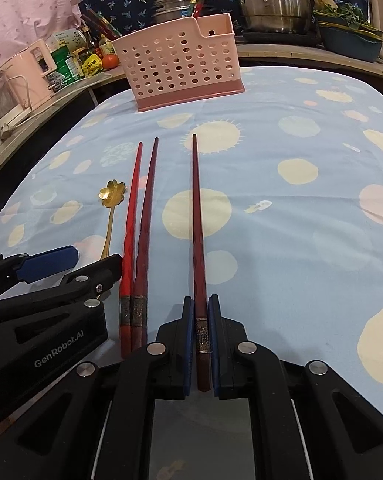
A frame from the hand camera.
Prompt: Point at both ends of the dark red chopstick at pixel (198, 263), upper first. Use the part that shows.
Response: (193, 134) and (204, 392)

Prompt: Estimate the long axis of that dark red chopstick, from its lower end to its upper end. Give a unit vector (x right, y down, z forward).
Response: [-0.02, -0.79, 0.61]

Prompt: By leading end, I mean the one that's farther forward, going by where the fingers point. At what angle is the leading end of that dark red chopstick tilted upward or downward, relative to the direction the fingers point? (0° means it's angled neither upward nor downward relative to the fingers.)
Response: 40 degrees up.

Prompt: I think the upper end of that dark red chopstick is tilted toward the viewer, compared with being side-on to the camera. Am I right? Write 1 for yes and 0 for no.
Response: 0

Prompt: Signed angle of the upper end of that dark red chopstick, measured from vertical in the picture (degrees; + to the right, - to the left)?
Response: -2

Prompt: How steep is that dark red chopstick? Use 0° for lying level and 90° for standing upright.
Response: 2 degrees.

